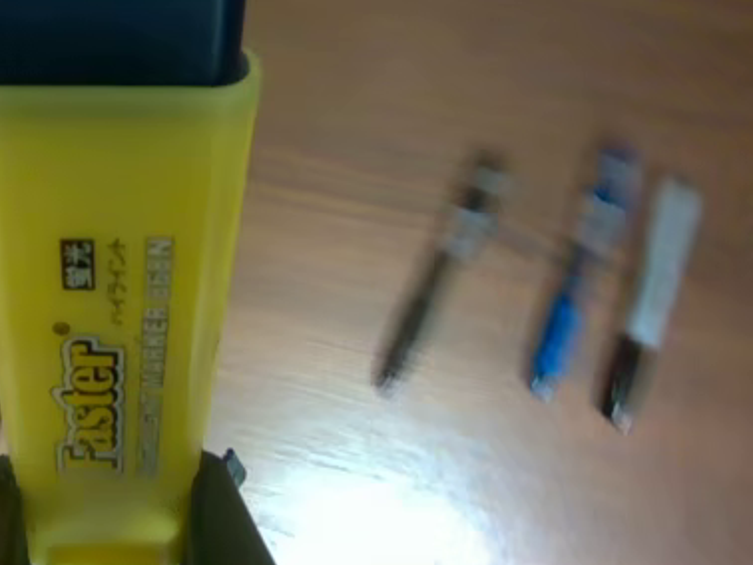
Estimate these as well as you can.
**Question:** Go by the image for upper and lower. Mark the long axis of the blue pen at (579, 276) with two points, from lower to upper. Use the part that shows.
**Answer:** (534, 395) and (627, 150)

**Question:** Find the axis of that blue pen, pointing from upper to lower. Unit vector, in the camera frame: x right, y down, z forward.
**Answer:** (-0.31, 0.95, 0.03)

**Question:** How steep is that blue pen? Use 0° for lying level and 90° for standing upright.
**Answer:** 3 deg

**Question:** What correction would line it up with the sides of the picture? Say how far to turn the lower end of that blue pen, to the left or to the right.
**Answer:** turn it right by 21 deg

